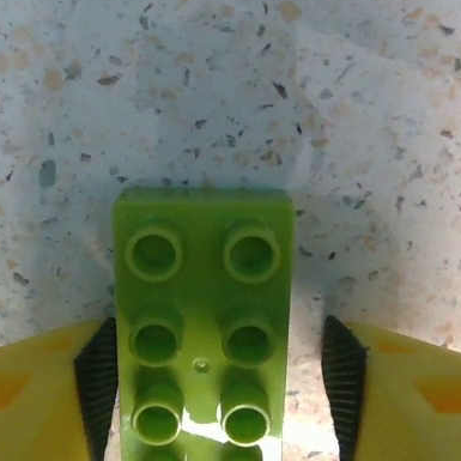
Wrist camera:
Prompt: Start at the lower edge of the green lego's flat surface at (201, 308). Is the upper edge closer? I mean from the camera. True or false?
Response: true

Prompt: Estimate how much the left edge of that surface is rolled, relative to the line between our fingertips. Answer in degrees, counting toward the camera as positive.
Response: 2

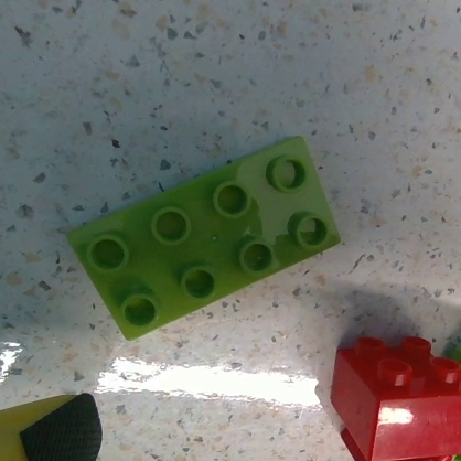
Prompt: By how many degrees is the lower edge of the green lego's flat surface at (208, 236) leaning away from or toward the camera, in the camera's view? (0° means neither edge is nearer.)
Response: 6° away

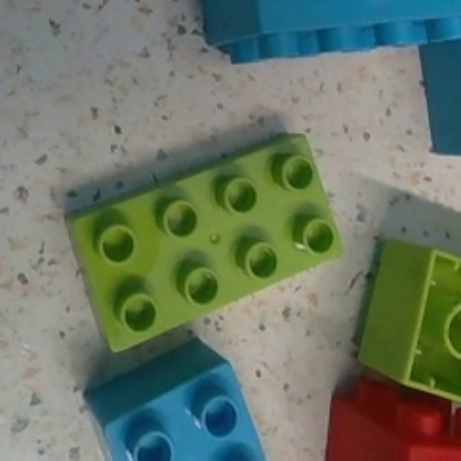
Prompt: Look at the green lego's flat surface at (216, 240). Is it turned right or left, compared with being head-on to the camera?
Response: right

